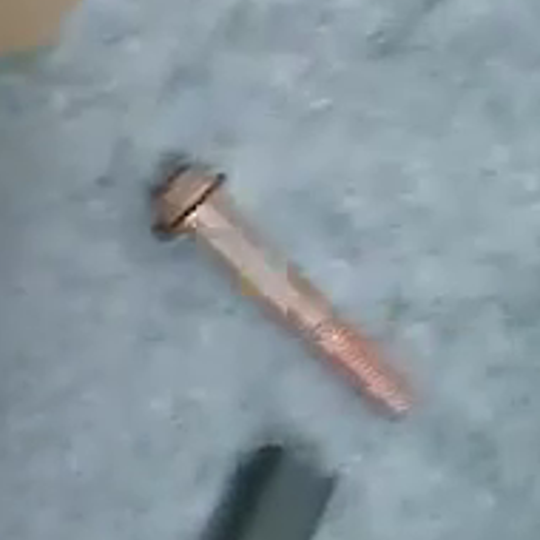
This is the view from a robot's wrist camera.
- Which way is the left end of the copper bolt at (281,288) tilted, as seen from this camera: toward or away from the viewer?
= Toward the viewer
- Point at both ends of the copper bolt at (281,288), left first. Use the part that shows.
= (163,174) and (408,410)
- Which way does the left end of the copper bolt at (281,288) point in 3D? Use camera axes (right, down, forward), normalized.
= (-0.68, -0.70, -0.21)
